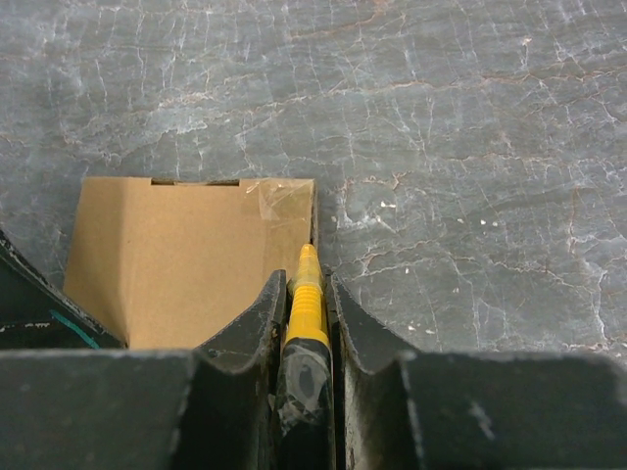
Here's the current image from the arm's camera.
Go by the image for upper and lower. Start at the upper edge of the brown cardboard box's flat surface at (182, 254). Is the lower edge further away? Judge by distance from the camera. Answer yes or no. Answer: No.
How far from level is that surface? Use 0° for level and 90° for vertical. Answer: 1 deg.
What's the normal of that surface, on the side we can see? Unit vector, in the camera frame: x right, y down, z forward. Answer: (-0.05, -0.22, -0.97)
